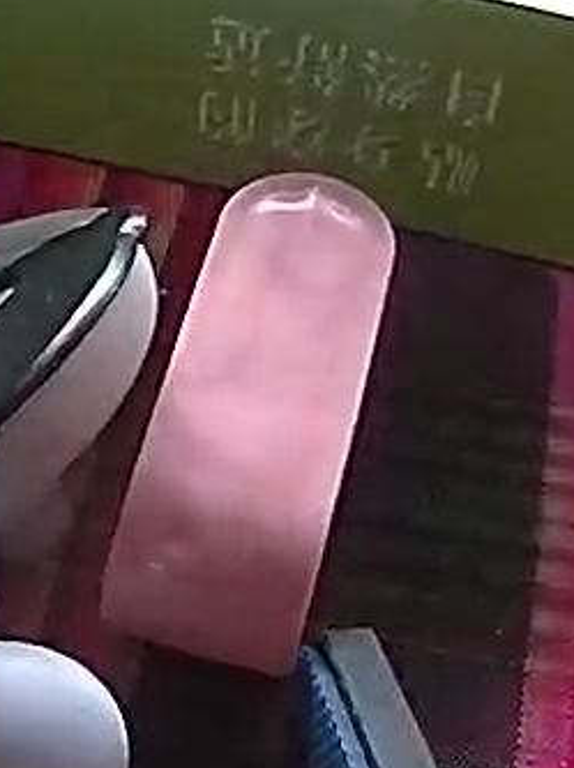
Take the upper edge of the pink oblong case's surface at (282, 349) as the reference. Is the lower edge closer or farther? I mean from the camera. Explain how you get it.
Normal (right, down, forward): x=0.12, y=-0.55, z=-0.83
Result: closer
